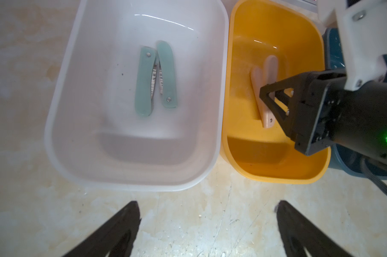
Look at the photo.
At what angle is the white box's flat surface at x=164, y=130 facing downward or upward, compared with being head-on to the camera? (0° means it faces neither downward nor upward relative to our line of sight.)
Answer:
7 deg up
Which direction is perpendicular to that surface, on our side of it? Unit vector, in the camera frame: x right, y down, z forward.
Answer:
(0.16, -0.13, -0.98)
